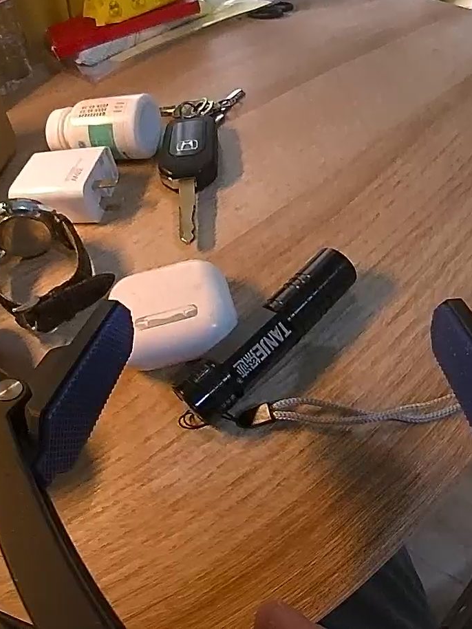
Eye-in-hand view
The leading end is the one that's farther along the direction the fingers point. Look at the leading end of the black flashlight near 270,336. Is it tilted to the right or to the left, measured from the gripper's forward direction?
To the right.
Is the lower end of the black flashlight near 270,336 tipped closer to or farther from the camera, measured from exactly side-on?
Closer to the camera.
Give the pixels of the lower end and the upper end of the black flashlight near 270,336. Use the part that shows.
194,415 and 343,254
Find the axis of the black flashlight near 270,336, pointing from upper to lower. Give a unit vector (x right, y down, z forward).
(-0.67, 0.68, -0.30)
